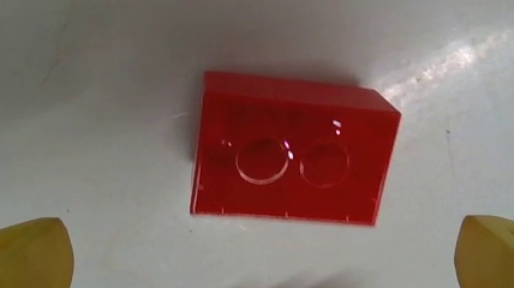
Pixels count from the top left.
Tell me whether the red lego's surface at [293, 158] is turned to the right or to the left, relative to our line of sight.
right
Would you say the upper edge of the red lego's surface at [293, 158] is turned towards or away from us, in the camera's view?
towards
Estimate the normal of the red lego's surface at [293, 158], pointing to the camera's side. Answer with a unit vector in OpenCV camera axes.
x=0.12, y=0.41, z=-0.91
